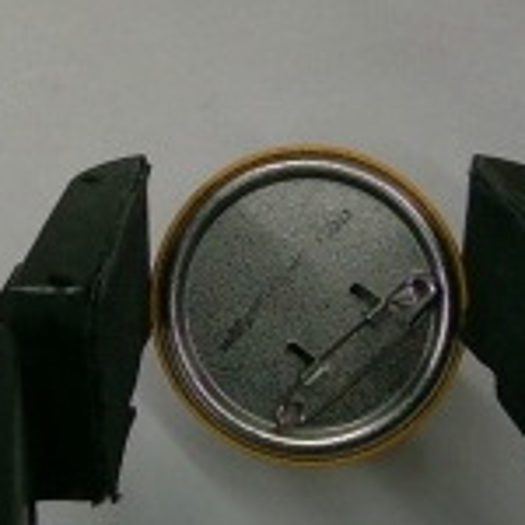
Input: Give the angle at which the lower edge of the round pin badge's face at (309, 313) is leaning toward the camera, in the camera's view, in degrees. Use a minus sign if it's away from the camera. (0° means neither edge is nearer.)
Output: 5
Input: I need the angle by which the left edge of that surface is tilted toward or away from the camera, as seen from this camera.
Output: 0°
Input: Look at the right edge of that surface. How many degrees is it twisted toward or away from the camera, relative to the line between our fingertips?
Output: toward the camera by 5°
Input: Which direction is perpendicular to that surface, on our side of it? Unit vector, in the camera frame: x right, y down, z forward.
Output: (-0.06, -0.15, -0.99)
